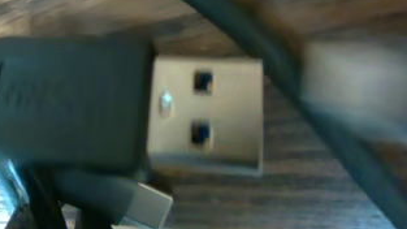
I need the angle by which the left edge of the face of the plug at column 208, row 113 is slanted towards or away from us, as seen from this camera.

3 degrees away

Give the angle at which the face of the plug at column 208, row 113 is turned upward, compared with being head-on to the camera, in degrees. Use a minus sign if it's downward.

1

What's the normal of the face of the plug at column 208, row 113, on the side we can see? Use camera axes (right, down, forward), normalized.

x=-0.06, y=-0.02, z=-1.00

